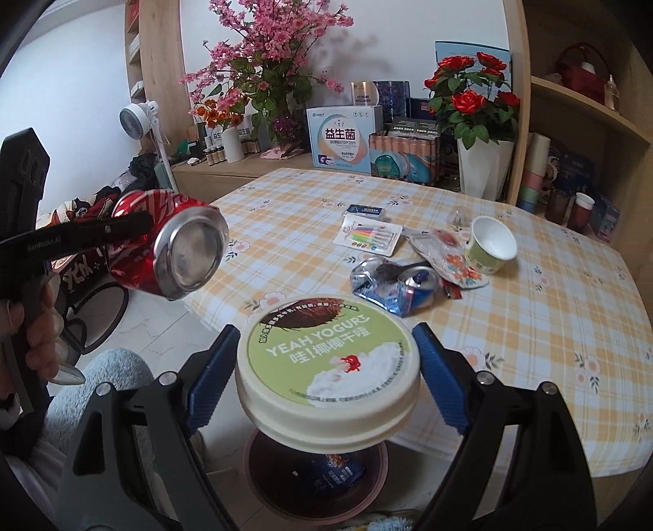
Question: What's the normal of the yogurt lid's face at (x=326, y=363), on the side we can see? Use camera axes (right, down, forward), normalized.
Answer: (0.05, -0.87, -0.49)

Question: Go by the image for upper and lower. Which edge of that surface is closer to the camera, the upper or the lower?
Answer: The lower edge

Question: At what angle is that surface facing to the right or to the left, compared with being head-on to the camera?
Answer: To the right by 3 degrees

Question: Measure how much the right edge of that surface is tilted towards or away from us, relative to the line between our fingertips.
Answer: Away from us by 3 degrees

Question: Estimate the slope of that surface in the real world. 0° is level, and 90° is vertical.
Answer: 12 degrees

